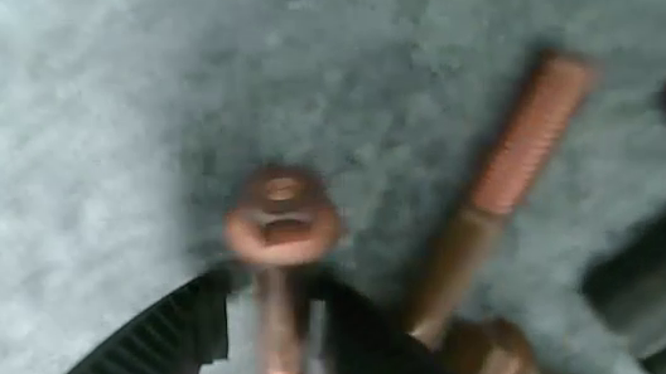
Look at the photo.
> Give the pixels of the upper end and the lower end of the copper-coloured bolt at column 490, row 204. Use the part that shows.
column 578, row 60 and column 410, row 335
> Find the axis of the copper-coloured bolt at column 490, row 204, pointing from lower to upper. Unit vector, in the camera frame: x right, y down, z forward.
x=0.35, y=-0.82, z=-0.44
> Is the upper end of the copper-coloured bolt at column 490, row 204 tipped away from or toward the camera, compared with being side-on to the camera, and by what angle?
23 degrees toward.
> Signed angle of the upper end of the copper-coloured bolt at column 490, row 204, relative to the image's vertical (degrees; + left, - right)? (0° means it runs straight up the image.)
-31
